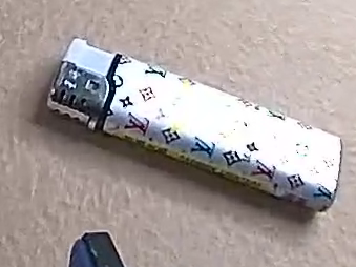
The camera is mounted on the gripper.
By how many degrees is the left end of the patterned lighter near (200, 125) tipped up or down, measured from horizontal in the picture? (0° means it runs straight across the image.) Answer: 22° up
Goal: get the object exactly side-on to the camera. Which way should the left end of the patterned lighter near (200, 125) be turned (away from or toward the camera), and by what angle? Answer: turn it 4° away from the camera
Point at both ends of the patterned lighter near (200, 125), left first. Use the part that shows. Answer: (58, 69) and (340, 182)
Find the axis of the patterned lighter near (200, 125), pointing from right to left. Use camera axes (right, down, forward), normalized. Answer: [-0.93, -0.37, -0.05]
